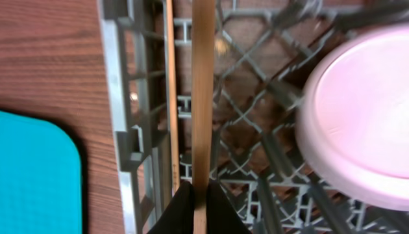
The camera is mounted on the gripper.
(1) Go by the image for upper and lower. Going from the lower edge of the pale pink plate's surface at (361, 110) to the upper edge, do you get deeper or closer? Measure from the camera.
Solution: Deeper
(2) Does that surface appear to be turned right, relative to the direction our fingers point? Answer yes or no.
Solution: No
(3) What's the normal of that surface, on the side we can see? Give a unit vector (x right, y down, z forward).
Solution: x=-0.47, y=-0.12, z=-0.88
